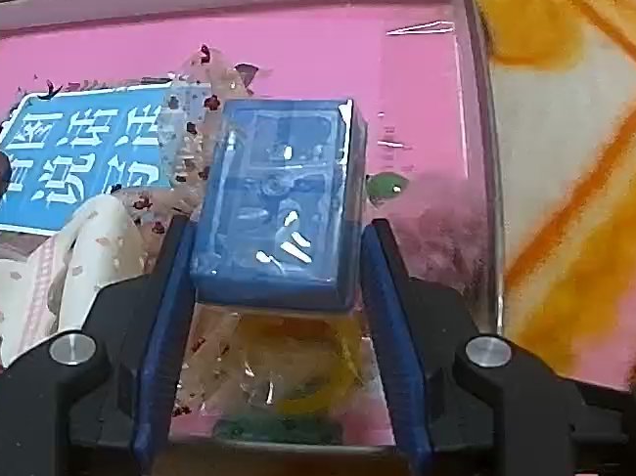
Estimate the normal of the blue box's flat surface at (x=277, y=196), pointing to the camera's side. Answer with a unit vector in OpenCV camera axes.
(-0.08, -0.40, -0.91)

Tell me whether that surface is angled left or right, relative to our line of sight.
left

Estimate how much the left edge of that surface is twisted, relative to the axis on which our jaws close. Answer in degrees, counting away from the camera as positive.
8

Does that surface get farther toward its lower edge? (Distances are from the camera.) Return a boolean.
false

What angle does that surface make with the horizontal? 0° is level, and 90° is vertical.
10 degrees

